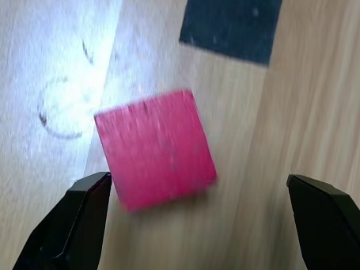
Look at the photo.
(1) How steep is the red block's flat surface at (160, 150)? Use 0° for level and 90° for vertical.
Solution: 1 degree
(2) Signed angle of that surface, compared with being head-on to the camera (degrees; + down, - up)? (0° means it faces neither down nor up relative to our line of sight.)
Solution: -3
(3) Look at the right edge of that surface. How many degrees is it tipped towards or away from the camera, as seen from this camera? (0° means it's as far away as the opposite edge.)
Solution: 1 degree away
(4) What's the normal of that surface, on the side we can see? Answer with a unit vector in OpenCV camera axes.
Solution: (0.08, -0.11, -0.99)
